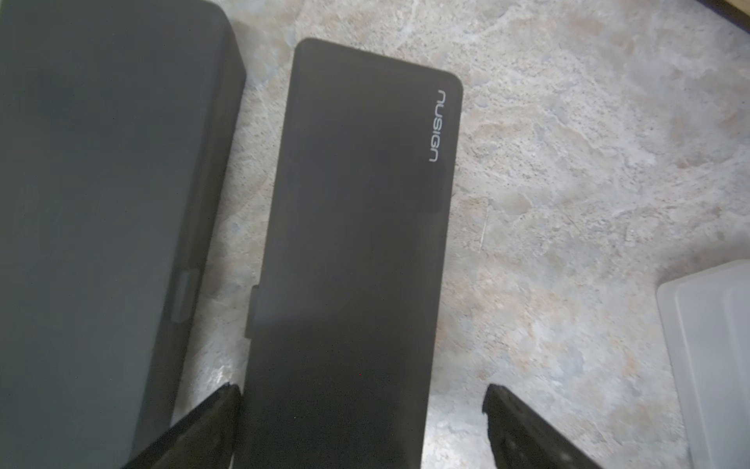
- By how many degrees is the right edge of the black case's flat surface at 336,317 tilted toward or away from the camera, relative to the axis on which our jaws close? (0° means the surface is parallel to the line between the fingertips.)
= Away by 10 degrees.
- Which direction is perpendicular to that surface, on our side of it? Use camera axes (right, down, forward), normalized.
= (0.21, -0.13, -0.97)
